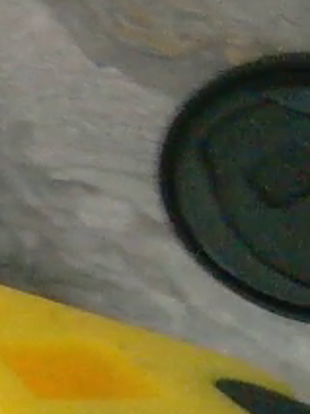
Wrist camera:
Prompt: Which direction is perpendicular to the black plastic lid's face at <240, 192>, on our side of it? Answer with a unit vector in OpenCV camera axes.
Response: (-0.18, 0.19, -0.96)

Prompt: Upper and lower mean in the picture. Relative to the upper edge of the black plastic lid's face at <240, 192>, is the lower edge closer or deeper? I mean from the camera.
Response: Deeper.

